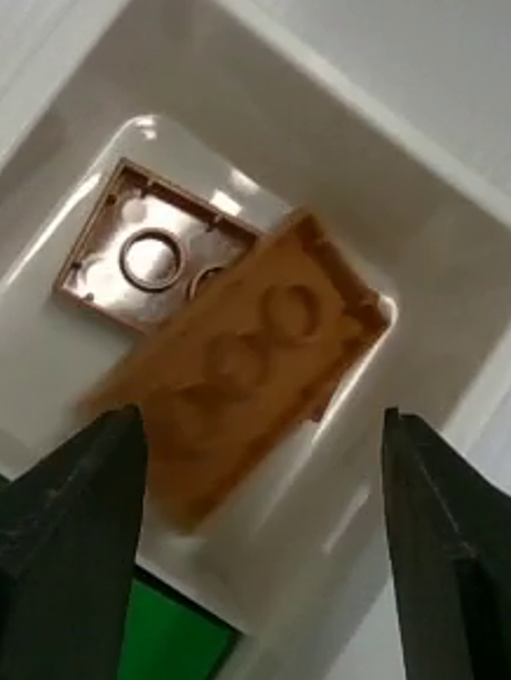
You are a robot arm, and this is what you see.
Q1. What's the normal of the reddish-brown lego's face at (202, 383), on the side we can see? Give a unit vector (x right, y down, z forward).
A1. x=0.30, y=-0.08, z=-0.95

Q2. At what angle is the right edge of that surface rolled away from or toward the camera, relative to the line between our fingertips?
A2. Away from the camera by 20 deg.

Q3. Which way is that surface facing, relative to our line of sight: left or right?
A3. Right.

